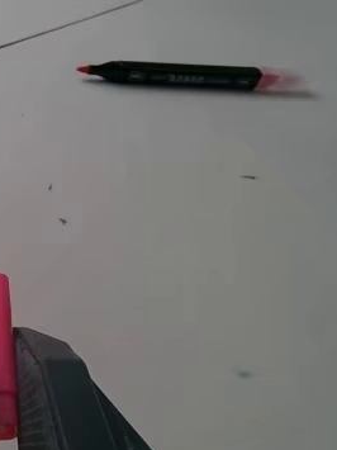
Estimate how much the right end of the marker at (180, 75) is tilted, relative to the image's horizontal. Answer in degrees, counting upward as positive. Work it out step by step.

Ends: right (297, 80); left (77, 70)
Result: -3

